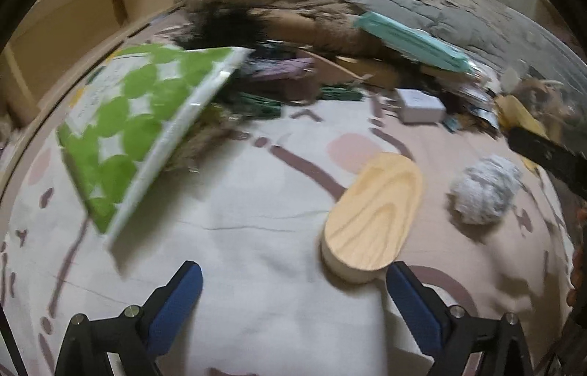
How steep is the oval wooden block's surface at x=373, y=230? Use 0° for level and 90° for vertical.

1 deg

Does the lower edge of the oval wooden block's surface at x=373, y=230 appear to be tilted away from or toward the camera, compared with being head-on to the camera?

toward

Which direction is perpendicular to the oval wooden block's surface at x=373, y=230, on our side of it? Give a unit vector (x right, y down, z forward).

x=0.04, y=-0.59, z=-0.81

